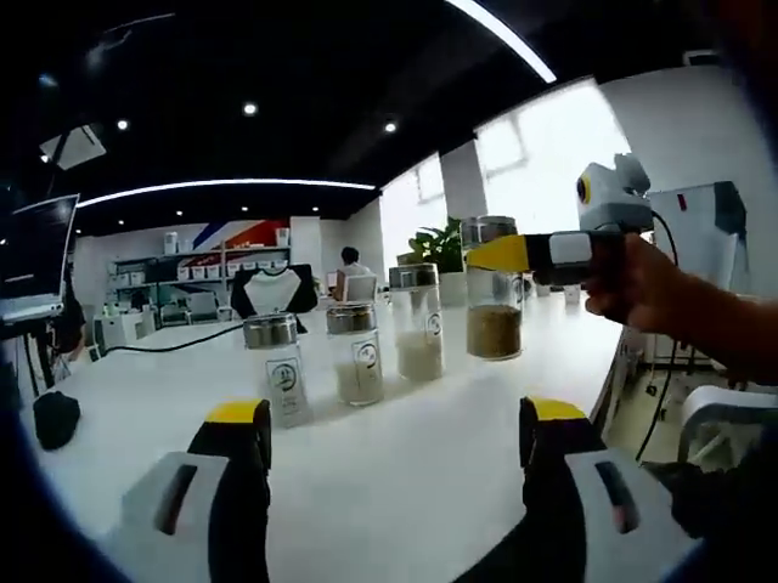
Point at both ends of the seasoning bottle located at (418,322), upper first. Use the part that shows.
(412,264) and (422,380)
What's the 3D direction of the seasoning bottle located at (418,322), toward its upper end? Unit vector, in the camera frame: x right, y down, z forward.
(-0.10, -1.00, -0.01)
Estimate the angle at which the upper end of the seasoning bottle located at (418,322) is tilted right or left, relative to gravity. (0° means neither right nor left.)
1° left
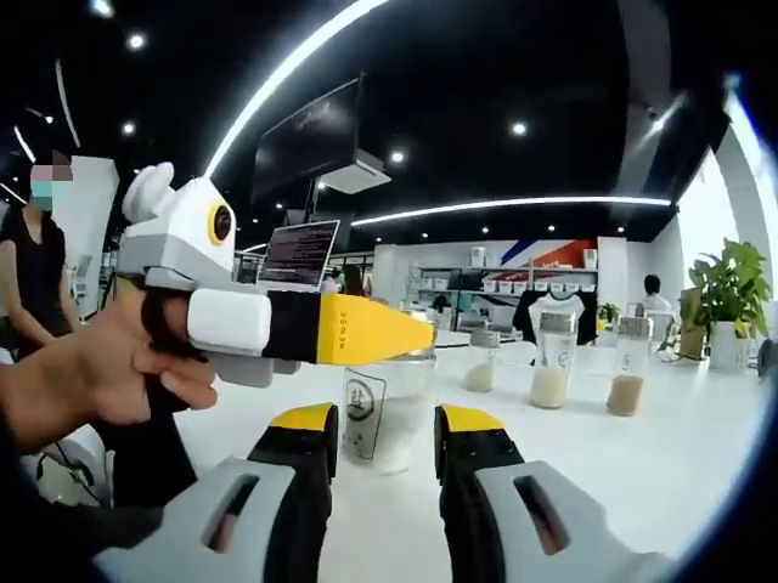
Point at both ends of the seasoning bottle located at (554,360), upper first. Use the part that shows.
(557,313) and (546,408)
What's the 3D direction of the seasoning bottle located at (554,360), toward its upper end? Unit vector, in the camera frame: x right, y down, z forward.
(0.06, -1.00, 0.07)
